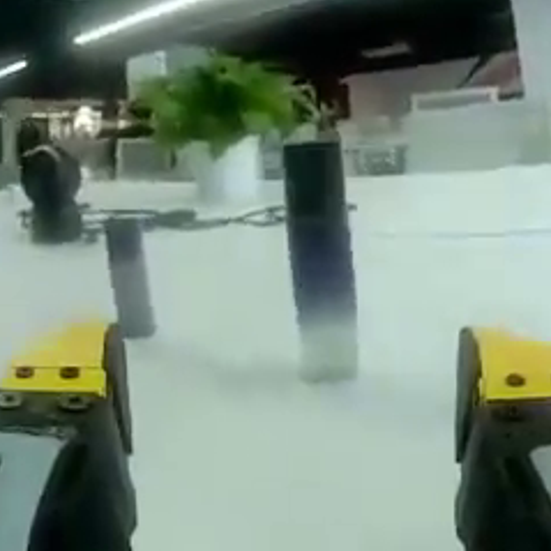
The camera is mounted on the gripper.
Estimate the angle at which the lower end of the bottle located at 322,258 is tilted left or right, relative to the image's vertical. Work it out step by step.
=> Ends: lower 331,380; upper 312,136
Result: Right by 4 degrees.
